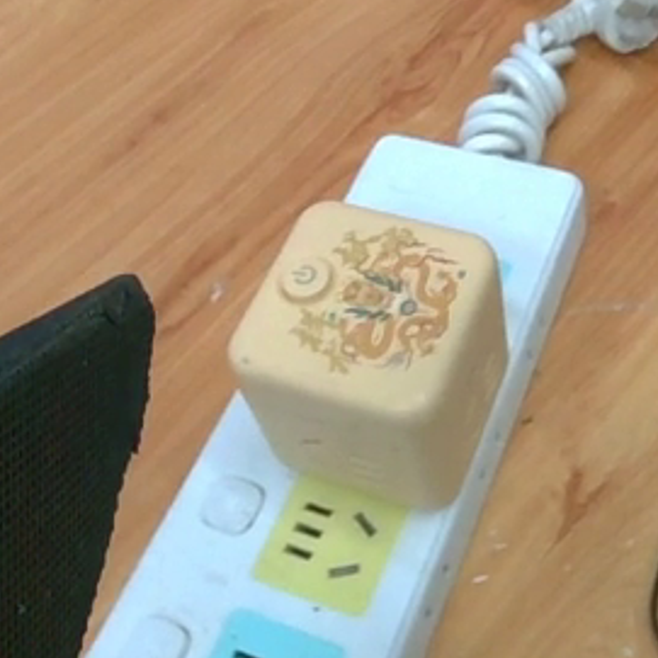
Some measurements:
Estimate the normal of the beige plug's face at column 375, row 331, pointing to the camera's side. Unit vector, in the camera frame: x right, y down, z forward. [-0.19, -0.51, -0.84]
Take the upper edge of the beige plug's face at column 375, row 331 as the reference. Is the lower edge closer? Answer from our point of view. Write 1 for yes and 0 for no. 1
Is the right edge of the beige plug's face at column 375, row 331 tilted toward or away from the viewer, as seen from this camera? toward
